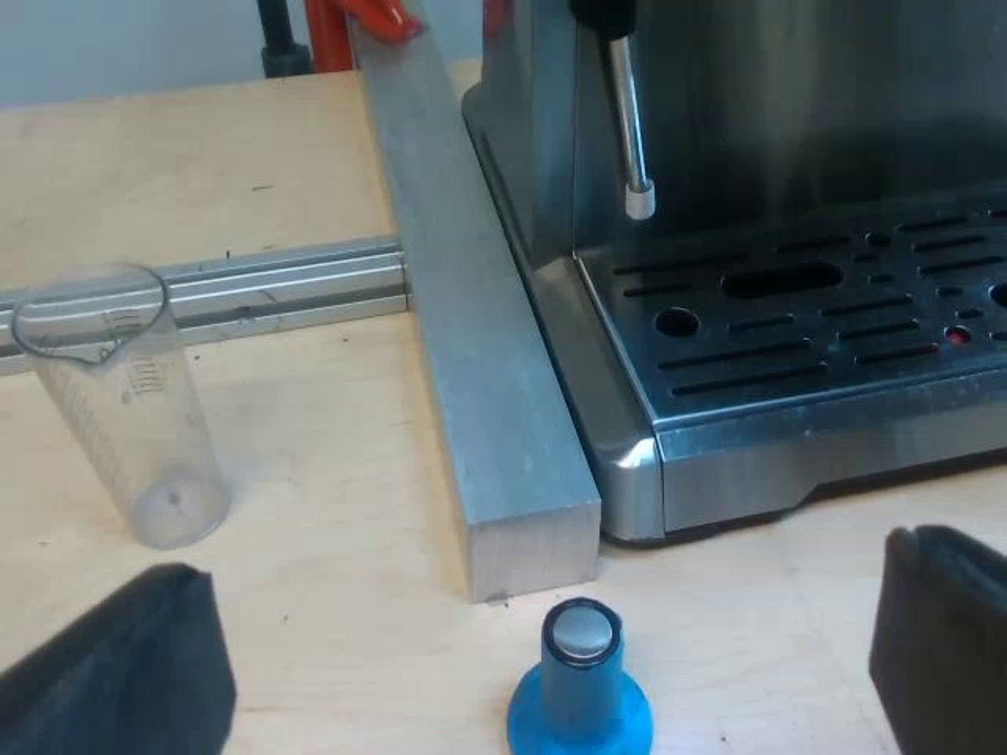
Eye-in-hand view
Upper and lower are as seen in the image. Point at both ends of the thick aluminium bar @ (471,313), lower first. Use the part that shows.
(552,591) and (382,14)
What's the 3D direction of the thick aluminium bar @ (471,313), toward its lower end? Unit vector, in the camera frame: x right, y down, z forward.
x=0.21, y=0.67, z=-0.71
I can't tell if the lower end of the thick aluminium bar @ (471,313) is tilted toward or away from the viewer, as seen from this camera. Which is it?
toward the viewer
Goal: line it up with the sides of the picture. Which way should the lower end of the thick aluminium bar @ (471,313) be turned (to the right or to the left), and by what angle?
turn it 16 deg to the left
